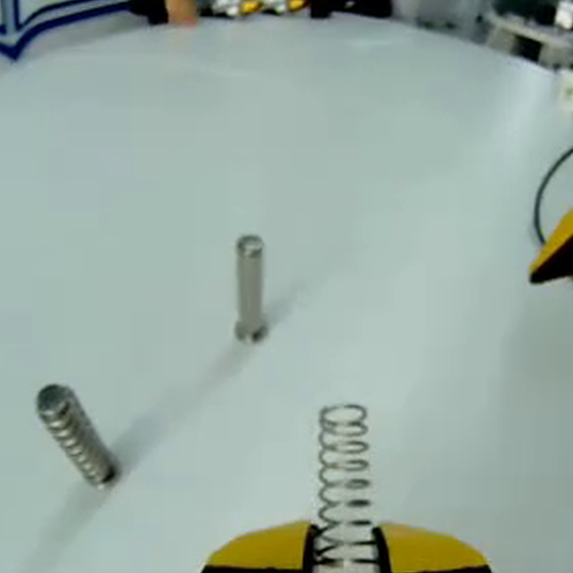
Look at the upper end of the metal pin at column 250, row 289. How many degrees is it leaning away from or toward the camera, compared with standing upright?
0 deg
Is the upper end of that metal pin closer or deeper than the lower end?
closer
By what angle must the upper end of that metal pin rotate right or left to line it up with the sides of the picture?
turn it right by 1 deg
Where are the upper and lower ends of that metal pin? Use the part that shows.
column 250, row 236 and column 251, row 342
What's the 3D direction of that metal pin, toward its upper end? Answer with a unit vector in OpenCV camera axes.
(0.05, -0.73, -0.68)
